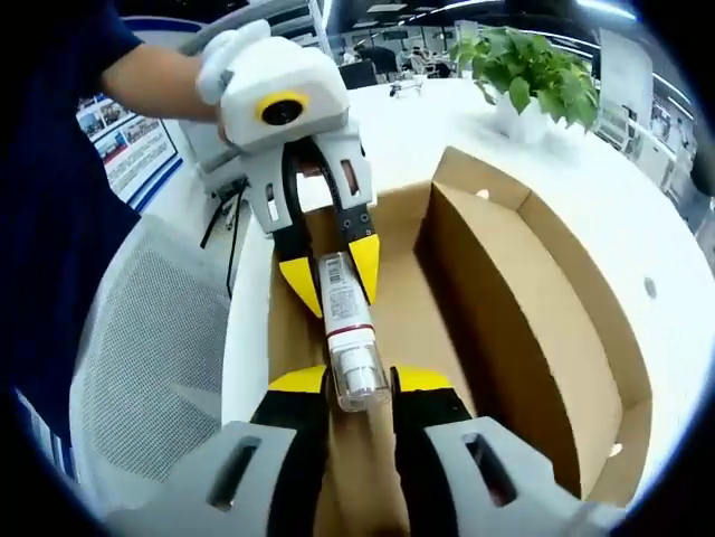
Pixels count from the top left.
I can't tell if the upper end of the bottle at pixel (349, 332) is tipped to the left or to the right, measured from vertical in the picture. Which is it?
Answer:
Left
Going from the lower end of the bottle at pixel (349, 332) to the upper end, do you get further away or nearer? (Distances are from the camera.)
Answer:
Further away
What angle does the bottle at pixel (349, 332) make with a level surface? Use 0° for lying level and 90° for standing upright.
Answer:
3 degrees
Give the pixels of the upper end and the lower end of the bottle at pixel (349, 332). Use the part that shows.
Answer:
(334, 253) and (366, 409)
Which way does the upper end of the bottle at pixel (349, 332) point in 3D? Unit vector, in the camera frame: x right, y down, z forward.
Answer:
(-0.19, -0.70, 0.69)
